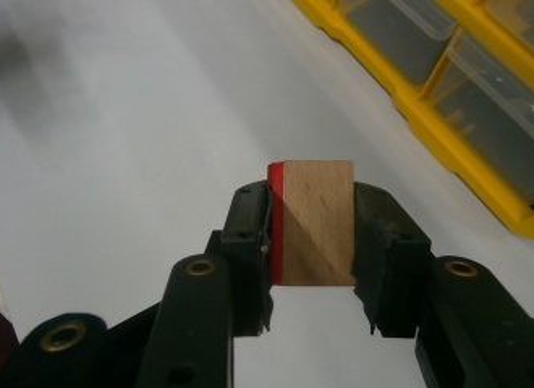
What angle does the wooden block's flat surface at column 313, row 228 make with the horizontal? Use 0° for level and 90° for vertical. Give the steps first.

Normal (right, down, forward): x=-0.10, y=-0.13, z=-0.99
Up: x=-0.08, y=-0.32, z=-0.95
Result: 11°.

